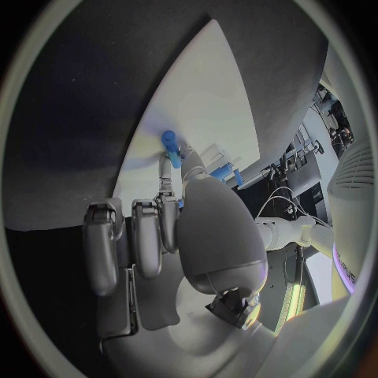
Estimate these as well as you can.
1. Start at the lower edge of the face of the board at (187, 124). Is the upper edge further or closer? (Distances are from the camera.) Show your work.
Normal (right, down, forward): x=0.34, y=0.91, z=-0.25
Result: closer
